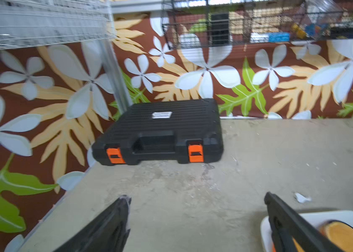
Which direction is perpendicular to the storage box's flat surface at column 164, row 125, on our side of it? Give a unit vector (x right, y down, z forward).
[-0.17, -0.84, -0.52]
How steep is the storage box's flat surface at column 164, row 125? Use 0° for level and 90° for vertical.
2°
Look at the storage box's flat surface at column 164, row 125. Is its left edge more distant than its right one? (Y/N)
Y
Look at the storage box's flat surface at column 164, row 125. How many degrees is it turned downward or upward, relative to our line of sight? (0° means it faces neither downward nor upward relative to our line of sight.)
59° up
